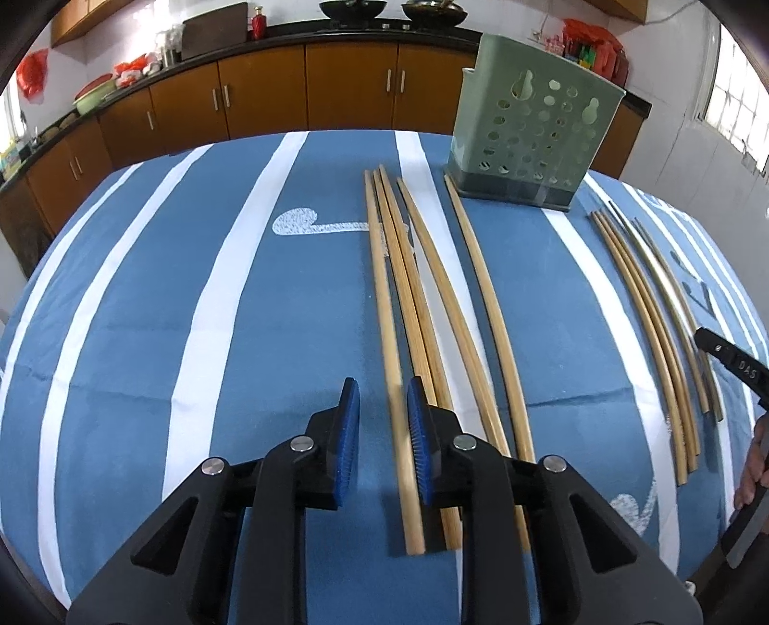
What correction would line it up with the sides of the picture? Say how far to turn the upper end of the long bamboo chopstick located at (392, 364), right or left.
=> turn it right by 7°
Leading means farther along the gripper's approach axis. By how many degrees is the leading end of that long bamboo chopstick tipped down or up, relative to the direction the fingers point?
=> up by 40°
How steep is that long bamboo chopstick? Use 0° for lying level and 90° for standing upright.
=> 0°
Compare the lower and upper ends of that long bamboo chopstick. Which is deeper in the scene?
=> upper
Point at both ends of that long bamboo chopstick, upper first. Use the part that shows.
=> (366, 171) and (416, 554)
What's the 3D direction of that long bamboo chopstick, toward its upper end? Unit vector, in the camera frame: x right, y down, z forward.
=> [-0.11, -0.82, 0.57]
